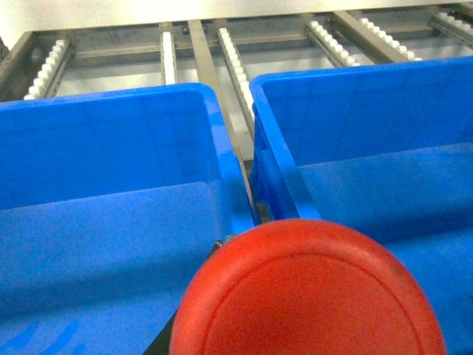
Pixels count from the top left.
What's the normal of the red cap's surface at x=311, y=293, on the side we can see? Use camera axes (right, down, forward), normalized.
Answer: [0.01, -0.35, -0.94]
